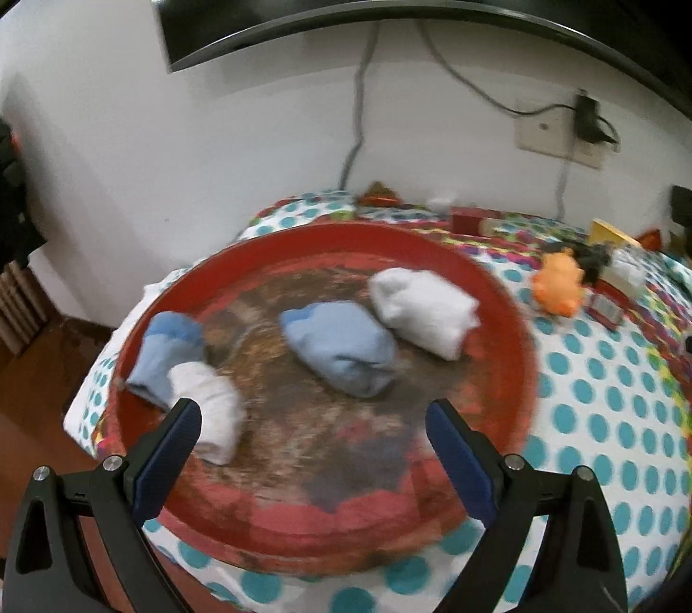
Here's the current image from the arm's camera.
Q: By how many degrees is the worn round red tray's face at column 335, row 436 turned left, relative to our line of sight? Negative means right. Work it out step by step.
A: Normal (right, down, forward): [-0.09, -0.77, -0.64]
Result: 6
